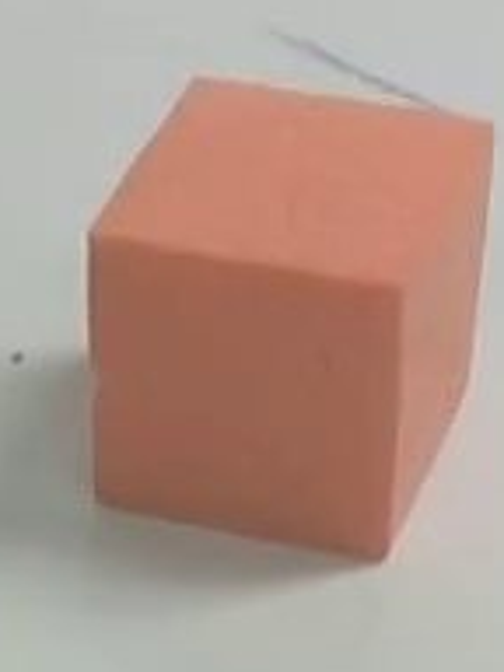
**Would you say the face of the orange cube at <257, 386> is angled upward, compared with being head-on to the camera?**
Nope.

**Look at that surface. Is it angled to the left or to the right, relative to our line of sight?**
Left.

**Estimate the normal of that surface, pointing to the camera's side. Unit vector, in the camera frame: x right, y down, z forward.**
[-0.31, 0.52, -0.80]

